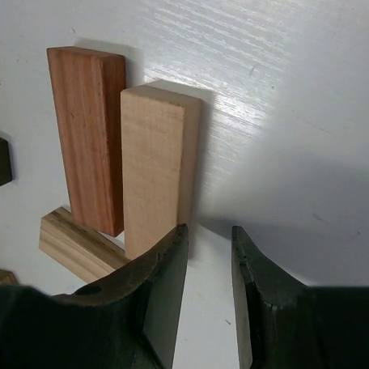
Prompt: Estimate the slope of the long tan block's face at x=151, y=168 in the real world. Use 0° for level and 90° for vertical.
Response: 1 degree

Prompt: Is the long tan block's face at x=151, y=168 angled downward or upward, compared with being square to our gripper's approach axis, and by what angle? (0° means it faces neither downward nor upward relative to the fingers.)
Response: 21 degrees upward

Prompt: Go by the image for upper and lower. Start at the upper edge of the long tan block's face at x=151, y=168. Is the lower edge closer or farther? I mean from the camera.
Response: farther

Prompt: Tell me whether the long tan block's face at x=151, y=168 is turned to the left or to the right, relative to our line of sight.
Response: to the left

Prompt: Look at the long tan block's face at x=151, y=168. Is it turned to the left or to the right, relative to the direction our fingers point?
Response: to the left

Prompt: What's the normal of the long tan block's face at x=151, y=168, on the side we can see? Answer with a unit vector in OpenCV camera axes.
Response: x=-0.48, y=0.42, z=-0.77

